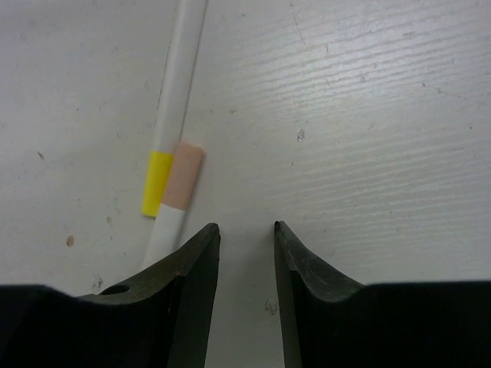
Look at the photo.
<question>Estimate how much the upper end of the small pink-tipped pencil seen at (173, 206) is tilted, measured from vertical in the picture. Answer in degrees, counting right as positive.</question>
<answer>17</answer>
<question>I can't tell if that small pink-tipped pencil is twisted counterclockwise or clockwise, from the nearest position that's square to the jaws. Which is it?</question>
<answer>clockwise</answer>
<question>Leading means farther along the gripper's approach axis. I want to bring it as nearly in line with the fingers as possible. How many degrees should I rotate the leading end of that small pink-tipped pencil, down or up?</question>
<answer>turn it down by 46 degrees</answer>
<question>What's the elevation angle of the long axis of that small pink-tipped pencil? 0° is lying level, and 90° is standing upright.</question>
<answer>1 degree</answer>
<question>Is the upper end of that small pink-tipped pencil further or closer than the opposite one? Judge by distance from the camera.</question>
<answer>closer</answer>
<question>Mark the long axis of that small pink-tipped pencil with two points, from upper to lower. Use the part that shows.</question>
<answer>(193, 145) and (153, 270)</answer>
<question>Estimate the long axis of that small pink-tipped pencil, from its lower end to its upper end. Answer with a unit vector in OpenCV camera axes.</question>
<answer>(0.32, -0.94, -0.10)</answer>
